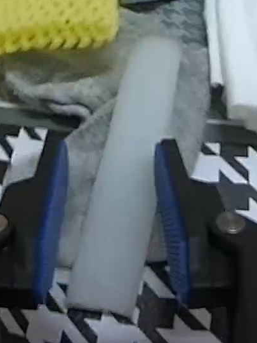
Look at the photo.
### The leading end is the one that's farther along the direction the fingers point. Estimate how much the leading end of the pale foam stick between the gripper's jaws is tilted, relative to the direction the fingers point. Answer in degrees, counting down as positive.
-43

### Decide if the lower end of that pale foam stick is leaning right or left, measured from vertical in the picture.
left

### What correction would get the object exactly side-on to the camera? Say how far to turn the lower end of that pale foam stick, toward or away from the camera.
turn it away from the camera by 16°

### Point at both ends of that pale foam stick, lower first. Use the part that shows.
(97, 313) and (156, 36)

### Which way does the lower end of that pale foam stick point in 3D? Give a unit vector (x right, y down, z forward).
[-0.19, 0.95, -0.25]

